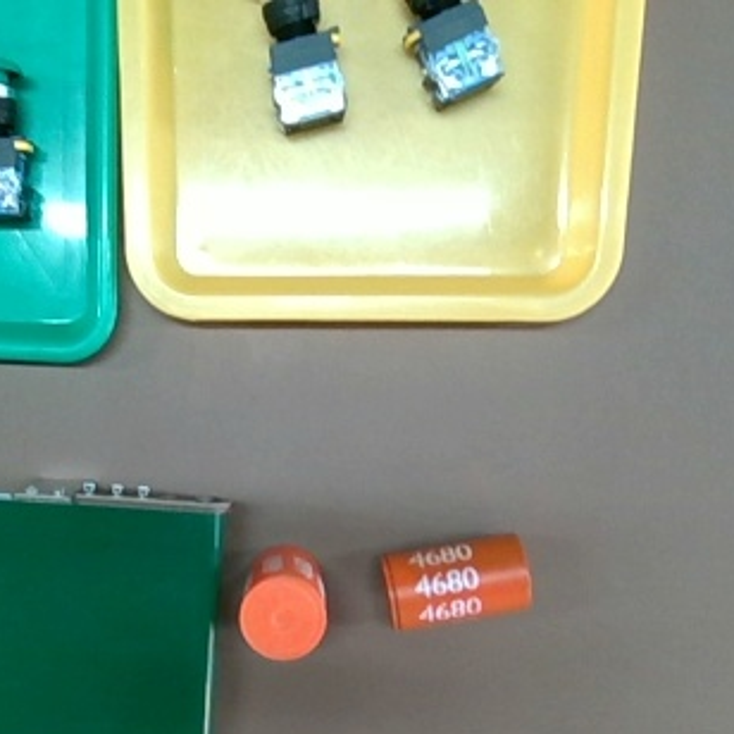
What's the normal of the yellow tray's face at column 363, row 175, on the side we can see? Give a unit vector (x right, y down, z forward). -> x=0.07, y=0.02, z=-1.00
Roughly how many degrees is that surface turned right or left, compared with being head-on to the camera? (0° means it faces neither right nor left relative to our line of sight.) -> right by 3 degrees
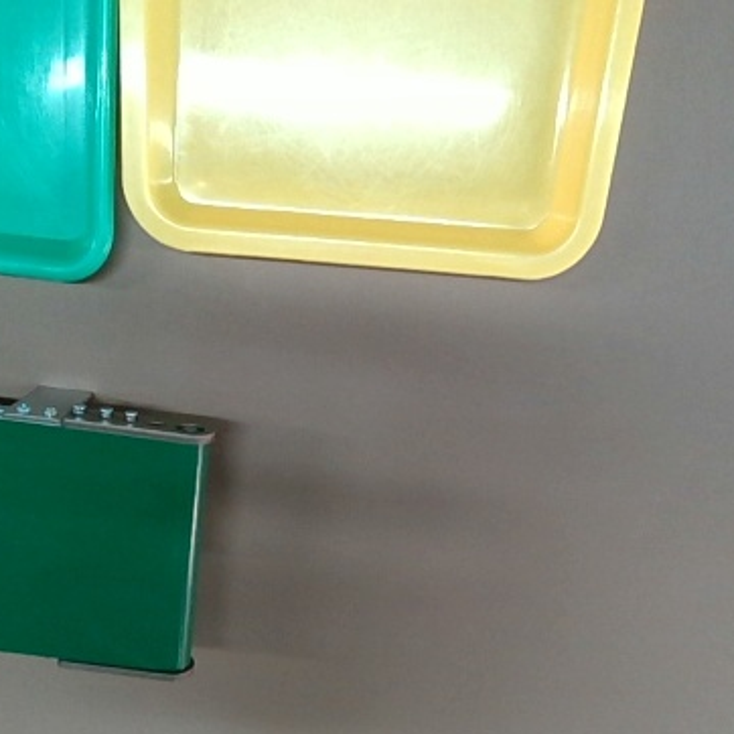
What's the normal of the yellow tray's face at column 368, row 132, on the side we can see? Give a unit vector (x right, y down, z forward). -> x=0.04, y=0.21, z=-0.98
